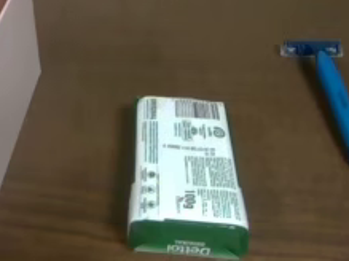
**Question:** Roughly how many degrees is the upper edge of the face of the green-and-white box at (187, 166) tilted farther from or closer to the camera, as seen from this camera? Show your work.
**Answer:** Normal (right, down, forward): [0.07, -0.70, -0.71]
Result: Farther by 41°.

